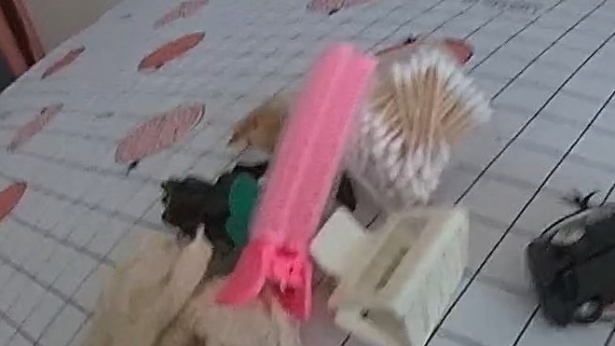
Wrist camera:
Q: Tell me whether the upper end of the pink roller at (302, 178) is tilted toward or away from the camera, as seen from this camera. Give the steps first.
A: Ends: upper (355, 47); lower (261, 313)
Axis, lower to upper (right, down, forward): x=0.30, y=-0.93, z=0.23
Result: Away from the camera.
